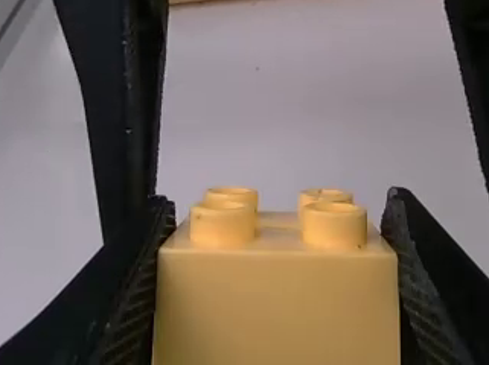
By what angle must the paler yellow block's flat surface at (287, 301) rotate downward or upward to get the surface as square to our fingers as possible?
turn it down by 34 degrees

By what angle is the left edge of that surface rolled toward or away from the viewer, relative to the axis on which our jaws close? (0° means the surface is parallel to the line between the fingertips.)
toward by 1 degree

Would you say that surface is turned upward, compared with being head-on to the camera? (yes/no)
no

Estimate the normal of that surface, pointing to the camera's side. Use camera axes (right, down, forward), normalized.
[-0.03, 0.15, -0.99]

